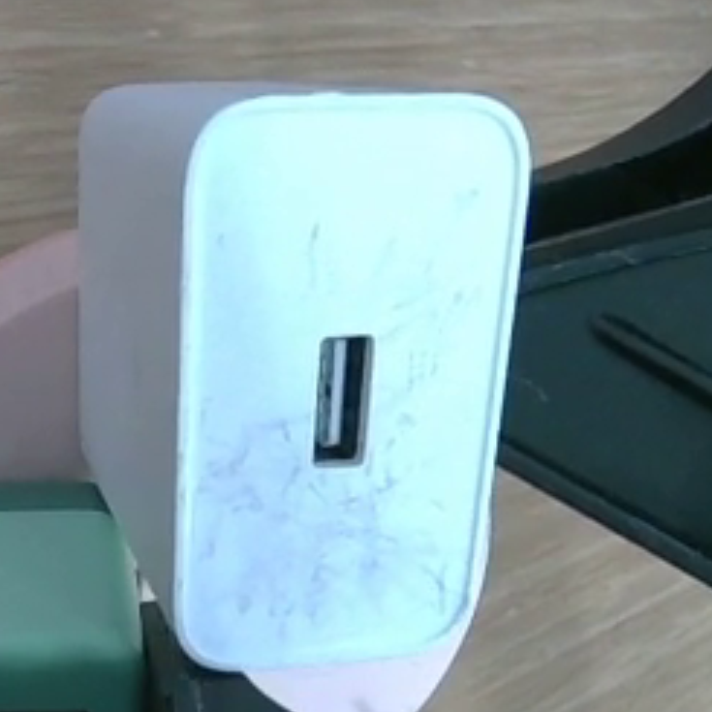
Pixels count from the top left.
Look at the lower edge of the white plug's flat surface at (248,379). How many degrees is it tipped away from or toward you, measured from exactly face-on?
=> 15° away
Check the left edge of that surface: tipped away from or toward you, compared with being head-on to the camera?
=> toward
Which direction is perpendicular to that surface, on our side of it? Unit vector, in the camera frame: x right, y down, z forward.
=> [0.35, 0.23, -0.91]
